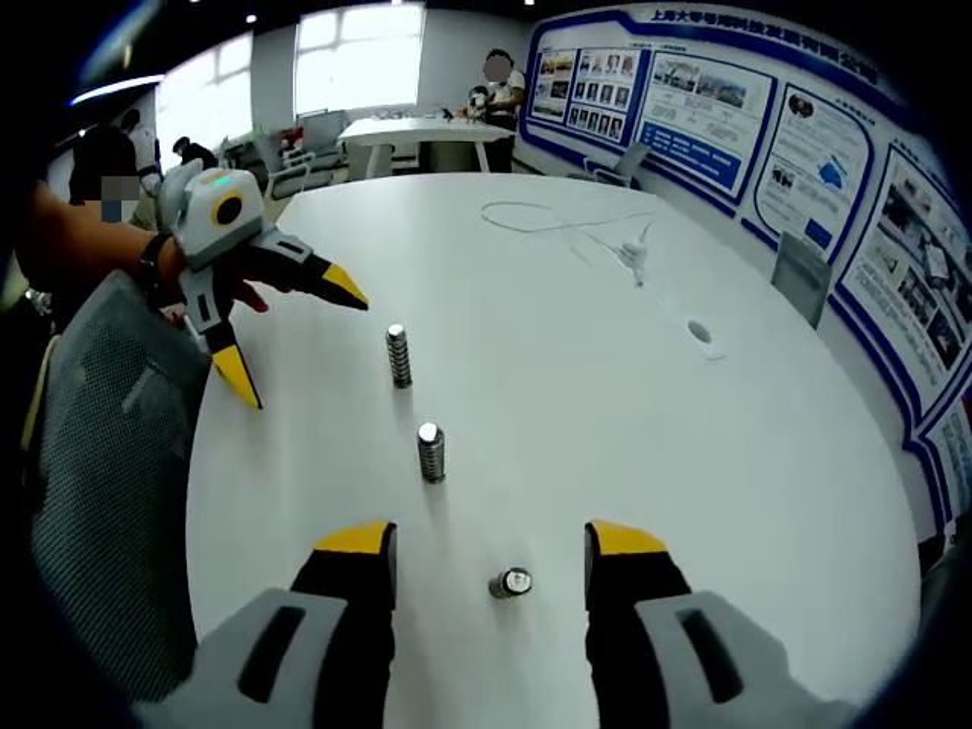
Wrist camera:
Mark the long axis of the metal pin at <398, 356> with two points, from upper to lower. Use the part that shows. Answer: <394, 324> and <403, 388>
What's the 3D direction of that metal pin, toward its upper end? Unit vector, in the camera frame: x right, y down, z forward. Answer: [0.09, -0.69, -0.71]
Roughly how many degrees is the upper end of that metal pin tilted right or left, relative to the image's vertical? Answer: Left by 8 deg
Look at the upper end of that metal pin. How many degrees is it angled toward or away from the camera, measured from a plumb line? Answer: Away by 2 deg
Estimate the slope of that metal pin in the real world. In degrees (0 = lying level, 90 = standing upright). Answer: 88 deg
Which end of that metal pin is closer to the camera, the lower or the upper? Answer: Upper
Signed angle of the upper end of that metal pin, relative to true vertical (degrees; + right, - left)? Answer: 0
